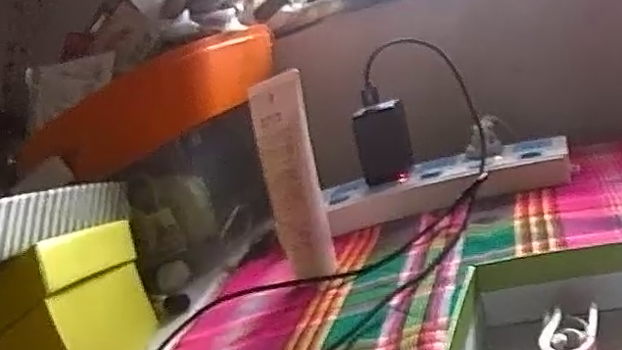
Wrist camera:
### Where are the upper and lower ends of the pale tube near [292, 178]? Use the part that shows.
[275, 75] and [317, 280]

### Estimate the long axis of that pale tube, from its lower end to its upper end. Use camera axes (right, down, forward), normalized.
(-0.27, -0.96, -0.08)

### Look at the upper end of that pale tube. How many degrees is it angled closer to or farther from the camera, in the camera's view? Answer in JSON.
{"direction": "closer", "degrees": 5}

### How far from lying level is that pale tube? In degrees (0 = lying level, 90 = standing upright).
84°

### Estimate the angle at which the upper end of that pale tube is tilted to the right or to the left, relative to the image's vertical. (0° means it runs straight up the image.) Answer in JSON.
{"direction": "left", "degrees": 12}

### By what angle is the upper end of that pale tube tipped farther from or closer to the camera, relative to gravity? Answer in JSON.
{"direction": "farther", "degrees": 5}

